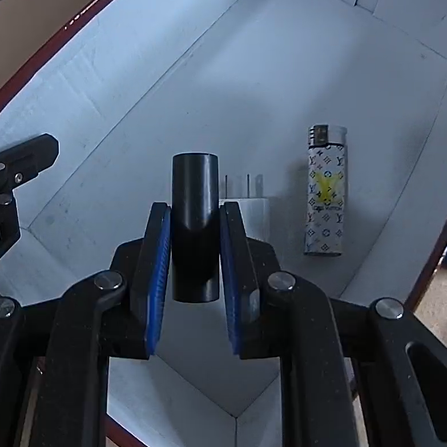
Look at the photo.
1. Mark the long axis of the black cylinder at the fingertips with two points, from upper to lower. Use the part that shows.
column 196, row 152 and column 195, row 302
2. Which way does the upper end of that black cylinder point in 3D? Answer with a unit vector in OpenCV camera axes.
[-0.01, -1.00, 0.01]
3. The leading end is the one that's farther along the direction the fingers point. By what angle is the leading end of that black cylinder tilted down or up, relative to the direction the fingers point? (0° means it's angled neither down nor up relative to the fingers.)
58 degrees up
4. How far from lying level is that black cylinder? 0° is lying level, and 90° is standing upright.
9 degrees
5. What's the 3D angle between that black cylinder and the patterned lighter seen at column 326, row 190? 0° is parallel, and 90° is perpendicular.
11 degrees
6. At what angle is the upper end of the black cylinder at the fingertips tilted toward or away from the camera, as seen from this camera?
0 degrees
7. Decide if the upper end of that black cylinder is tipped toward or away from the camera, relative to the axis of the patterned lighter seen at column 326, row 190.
toward
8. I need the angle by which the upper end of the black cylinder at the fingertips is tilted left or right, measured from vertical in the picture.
0 degrees
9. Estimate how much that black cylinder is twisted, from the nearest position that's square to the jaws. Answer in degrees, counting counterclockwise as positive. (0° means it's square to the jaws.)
0
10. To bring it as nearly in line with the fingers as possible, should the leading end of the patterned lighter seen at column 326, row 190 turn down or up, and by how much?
turn it 50 degrees down
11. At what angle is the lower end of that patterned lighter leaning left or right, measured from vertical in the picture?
1 degree left
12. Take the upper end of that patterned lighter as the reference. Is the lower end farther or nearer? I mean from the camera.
nearer
